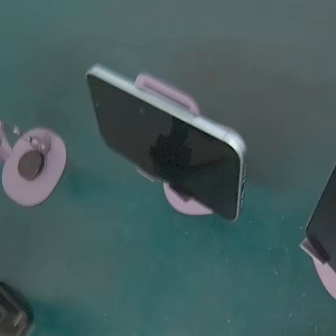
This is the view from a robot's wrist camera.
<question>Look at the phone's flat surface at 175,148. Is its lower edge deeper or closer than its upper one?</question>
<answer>Deeper</answer>
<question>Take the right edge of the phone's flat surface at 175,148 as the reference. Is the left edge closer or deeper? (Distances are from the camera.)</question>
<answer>Deeper</answer>
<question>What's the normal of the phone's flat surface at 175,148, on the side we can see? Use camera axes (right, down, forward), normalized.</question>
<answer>(-0.66, 0.53, -0.53)</answer>
